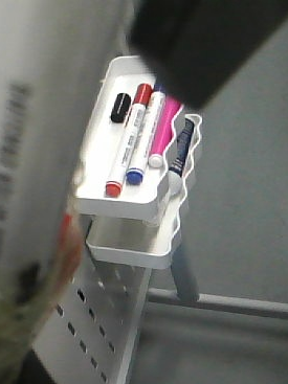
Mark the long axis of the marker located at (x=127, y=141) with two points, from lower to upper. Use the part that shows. (x=110, y=196) and (x=146, y=83)
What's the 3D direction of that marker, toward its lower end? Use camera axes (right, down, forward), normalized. x=-0.20, y=0.80, z=-0.56
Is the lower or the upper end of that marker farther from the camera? Upper.
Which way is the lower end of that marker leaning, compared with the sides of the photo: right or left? Left.
